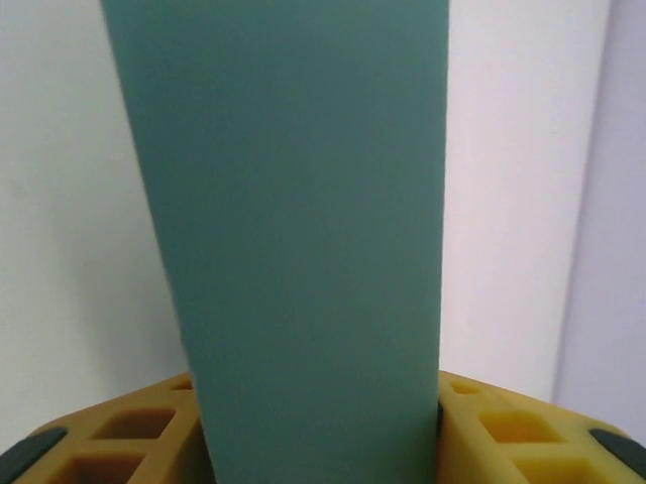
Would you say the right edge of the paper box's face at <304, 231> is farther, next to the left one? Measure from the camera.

Yes

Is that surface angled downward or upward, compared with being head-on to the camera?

Downward

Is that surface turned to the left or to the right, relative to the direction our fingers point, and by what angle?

11° to the right

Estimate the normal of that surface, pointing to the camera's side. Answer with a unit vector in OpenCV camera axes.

(0.18, 0.27, -0.94)

